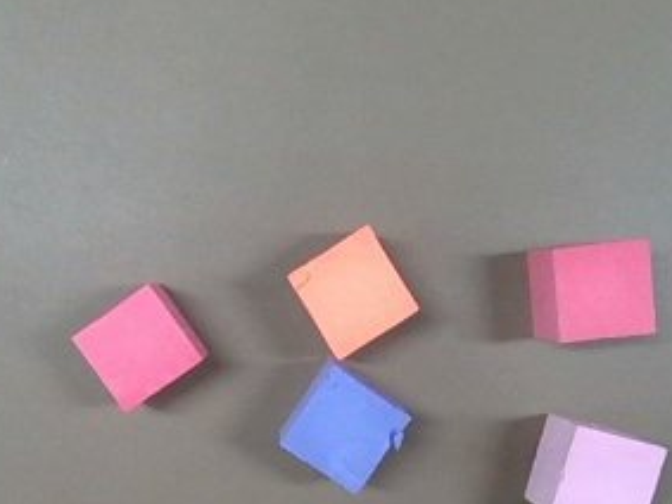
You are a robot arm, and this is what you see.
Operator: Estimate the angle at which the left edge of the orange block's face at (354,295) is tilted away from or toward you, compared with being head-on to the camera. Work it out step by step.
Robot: Normal (right, down, forward): x=0.07, y=-0.04, z=-1.00
Result: Toward by 5°
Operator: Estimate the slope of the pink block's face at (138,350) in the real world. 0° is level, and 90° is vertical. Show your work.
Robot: Normal (right, down, forward): x=0.08, y=-0.04, z=-1.00
Up: x=0.07, y=-0.04, z=-1.00
Result: 0°
